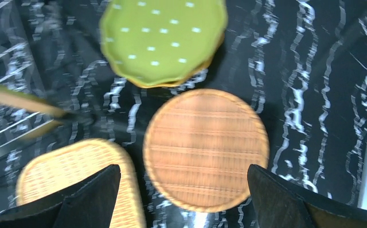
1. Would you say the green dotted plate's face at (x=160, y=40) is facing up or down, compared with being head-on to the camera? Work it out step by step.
Normal (right, down, forward): (-0.28, -0.22, -0.93)
Result: Up.
